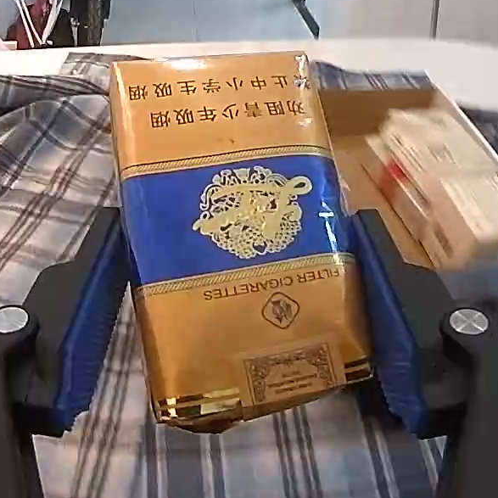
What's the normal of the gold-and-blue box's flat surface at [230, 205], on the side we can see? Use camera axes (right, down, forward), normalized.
x=0.11, y=-0.24, z=-0.96
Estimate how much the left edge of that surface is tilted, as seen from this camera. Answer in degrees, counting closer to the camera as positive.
5
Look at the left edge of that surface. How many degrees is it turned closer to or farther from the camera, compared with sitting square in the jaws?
Closer by 4°
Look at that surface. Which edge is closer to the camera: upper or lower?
Lower
